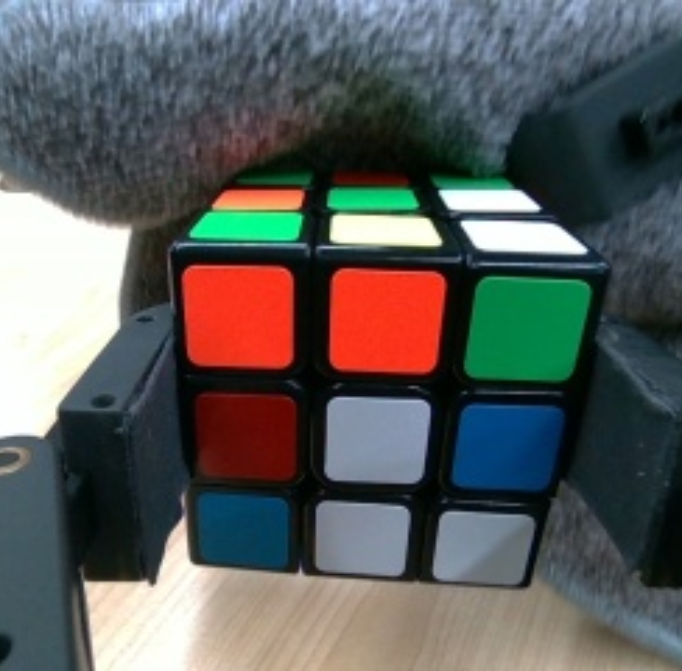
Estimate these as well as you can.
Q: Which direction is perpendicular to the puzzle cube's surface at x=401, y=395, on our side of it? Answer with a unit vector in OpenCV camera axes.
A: [-0.07, 0.44, -0.89]
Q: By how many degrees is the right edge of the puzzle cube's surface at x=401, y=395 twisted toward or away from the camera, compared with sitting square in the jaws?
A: 7° toward
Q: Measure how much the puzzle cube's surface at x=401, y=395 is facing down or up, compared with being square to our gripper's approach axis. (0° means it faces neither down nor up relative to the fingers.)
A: 9° down
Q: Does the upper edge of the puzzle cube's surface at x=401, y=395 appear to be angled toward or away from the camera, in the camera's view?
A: toward
